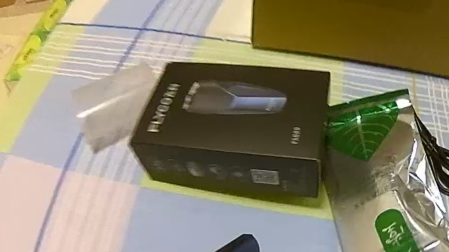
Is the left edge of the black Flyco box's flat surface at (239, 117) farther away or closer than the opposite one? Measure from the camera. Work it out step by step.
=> Normal (right, down, forward): x=-0.24, y=-0.63, z=-0.74
Result: Farther away.
